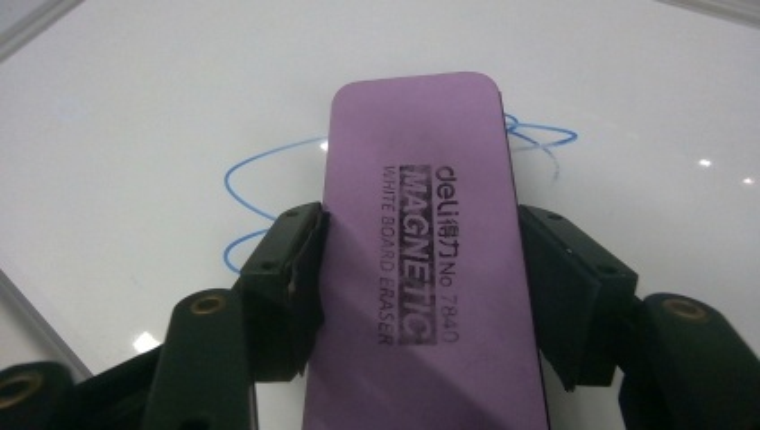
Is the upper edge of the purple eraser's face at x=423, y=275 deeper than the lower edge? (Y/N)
Y
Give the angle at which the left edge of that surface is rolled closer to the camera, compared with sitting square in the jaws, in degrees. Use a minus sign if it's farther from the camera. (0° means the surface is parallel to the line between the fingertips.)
-7
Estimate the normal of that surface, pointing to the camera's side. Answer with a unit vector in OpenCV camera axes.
[-0.12, -0.37, -0.92]
